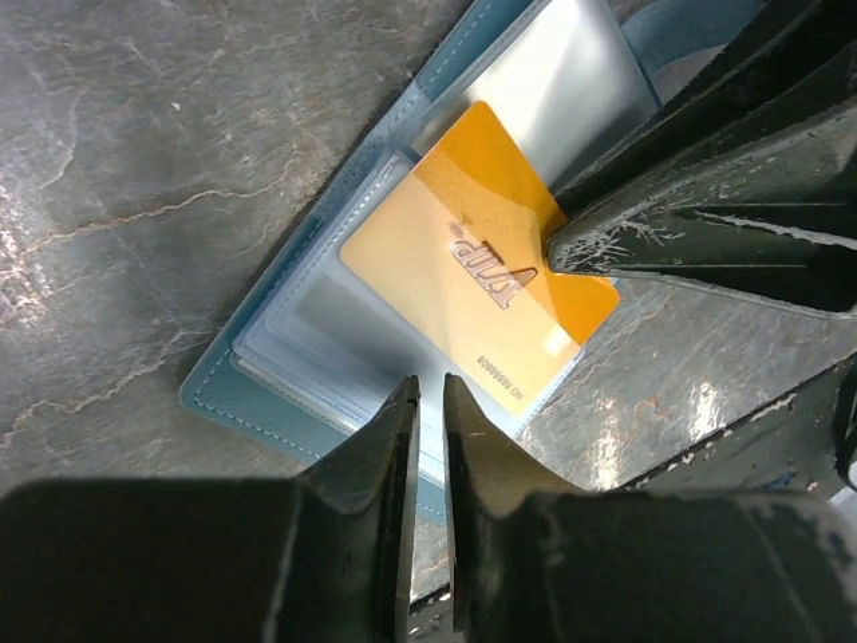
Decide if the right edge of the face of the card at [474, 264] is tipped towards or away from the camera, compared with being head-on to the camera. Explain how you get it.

Normal (right, down, forward): x=0.40, y=0.34, z=-0.85
Result: Away

